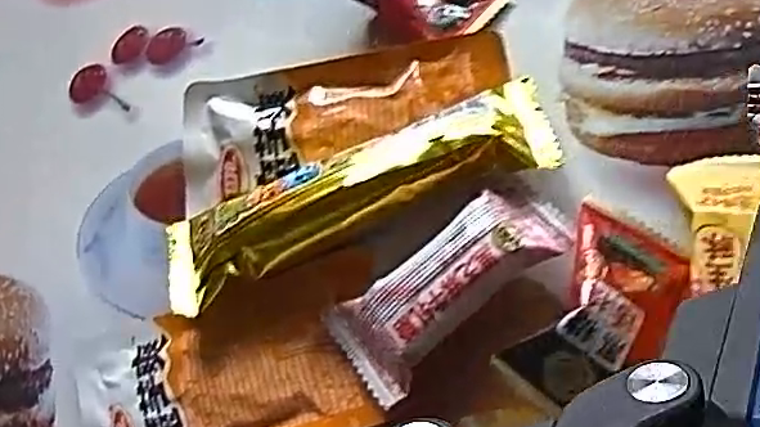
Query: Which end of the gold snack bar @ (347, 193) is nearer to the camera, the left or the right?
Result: right
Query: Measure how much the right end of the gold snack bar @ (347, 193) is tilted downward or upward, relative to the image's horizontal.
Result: 24° up
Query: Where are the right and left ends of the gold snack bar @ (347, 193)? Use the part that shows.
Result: (543, 107) and (158, 280)
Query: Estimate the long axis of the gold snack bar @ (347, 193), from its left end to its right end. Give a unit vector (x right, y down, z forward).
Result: x=0.90, y=-0.40, z=-0.16
